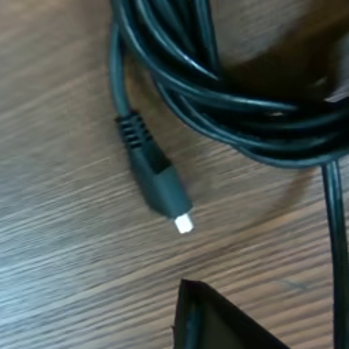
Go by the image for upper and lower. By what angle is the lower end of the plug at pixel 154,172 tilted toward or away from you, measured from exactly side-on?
14° away from me.
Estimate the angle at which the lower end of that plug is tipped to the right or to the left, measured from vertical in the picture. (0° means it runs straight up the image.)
28° to the right.
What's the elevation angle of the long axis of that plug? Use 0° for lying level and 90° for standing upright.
14°.
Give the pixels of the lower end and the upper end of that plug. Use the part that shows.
186,232 and 124,115
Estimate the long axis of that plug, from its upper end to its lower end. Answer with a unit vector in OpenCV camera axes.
(0.44, 0.86, 0.25)
